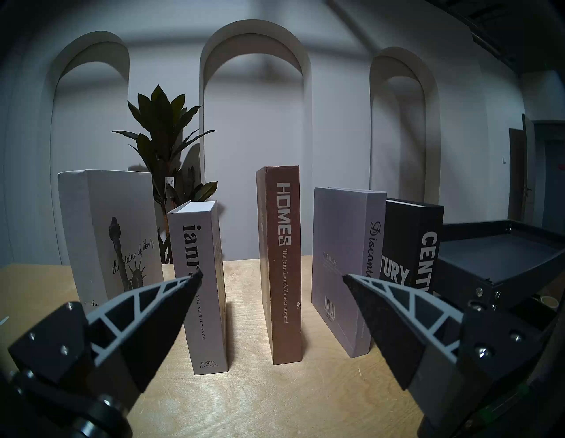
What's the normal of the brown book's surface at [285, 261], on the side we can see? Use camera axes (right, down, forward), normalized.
(0.18, 0.18, -0.97)
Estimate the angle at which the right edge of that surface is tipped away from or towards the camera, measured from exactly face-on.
away from the camera by 12°
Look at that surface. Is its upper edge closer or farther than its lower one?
closer
